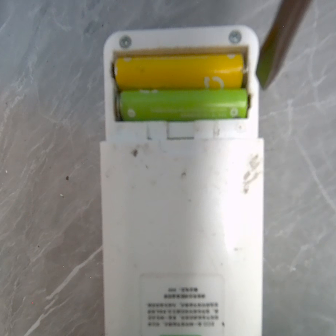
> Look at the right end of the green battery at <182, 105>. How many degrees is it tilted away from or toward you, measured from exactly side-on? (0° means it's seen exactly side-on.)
4 degrees toward me.
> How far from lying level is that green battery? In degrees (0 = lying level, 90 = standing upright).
20 degrees.
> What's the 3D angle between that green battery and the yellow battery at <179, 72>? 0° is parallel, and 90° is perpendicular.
2 degrees.
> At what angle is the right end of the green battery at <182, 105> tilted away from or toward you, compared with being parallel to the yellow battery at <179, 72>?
1 degree away from me.
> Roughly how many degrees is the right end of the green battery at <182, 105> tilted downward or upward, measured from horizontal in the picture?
1 degree upward.
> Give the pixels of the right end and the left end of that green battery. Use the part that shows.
<247, 104> and <118, 106>
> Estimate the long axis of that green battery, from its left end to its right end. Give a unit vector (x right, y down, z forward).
[0.99, -0.01, -0.13]
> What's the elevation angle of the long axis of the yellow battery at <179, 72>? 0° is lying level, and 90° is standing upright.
20 degrees.
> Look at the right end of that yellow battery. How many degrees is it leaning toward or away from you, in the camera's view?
6 degrees toward me.
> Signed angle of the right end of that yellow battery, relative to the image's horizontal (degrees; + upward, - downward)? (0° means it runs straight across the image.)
0
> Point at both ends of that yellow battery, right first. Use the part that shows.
<243, 72> and <114, 72>
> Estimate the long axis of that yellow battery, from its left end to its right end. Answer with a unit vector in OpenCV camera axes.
[0.99, 0.02, -0.14]
